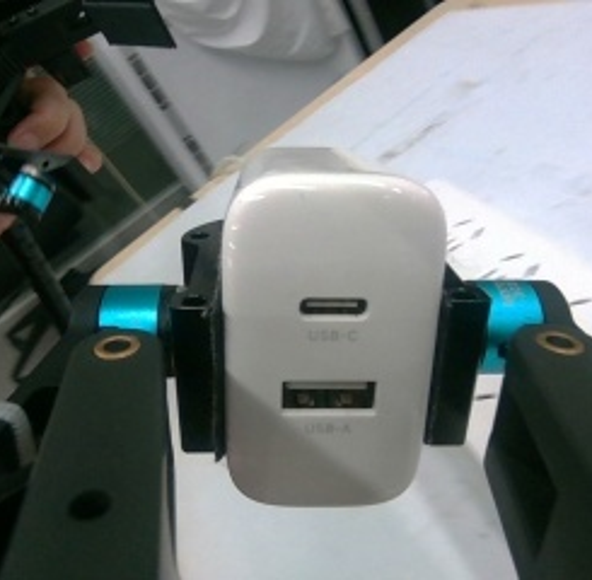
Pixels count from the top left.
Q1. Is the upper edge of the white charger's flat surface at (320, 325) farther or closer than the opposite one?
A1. Closer.

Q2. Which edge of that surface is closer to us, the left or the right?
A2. Left.

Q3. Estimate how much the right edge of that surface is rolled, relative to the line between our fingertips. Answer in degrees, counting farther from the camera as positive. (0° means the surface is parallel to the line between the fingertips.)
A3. 3

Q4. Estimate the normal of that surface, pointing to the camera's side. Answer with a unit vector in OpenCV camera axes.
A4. x=0.11, y=0.28, z=-0.96

